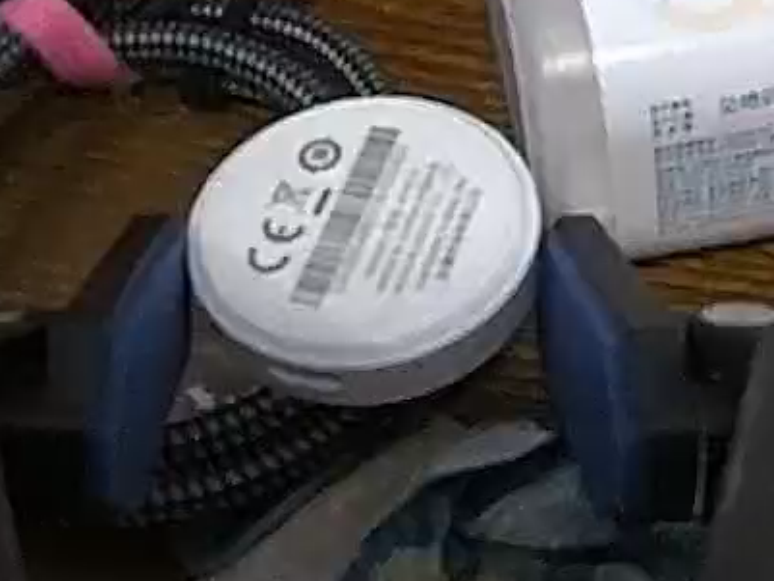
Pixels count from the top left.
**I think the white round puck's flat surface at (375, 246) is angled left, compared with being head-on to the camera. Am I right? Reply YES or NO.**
YES

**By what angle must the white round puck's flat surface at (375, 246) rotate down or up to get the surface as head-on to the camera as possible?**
Turn it 48 degrees down.

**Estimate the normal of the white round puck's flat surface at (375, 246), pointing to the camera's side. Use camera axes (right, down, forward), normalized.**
[-0.13, -0.72, -0.68]

